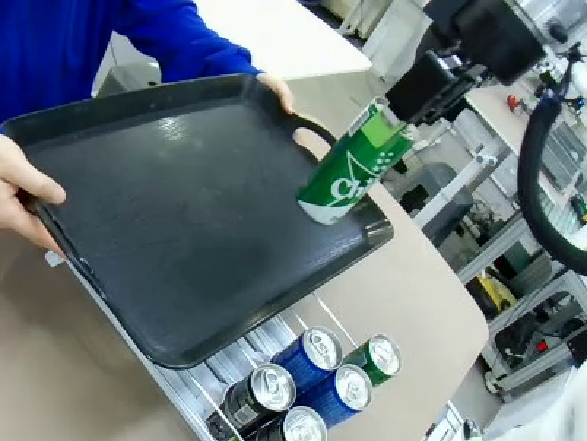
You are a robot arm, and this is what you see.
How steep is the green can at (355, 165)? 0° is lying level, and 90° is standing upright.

82°

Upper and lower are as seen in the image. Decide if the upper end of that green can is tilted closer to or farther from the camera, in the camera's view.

closer to the camera

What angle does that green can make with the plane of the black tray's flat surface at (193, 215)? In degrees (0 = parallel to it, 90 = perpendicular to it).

84°

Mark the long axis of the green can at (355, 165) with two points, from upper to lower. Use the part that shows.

(400, 113) and (310, 216)

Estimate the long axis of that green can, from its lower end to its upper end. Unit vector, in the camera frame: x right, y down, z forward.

(0.46, -0.53, -0.71)

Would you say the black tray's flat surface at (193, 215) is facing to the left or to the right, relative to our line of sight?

to the right

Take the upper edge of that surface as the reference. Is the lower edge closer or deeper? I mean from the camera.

closer

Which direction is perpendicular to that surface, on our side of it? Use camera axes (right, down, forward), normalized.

(0.51, -0.58, -0.63)

